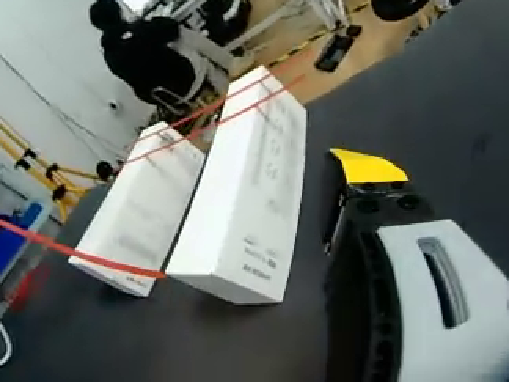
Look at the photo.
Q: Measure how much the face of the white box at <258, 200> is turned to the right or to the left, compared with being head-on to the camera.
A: right by 53°
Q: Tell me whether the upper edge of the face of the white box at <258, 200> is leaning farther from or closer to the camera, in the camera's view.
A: farther
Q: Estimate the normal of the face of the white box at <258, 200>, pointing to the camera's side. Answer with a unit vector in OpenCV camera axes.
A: x=0.77, y=-0.22, z=-0.59
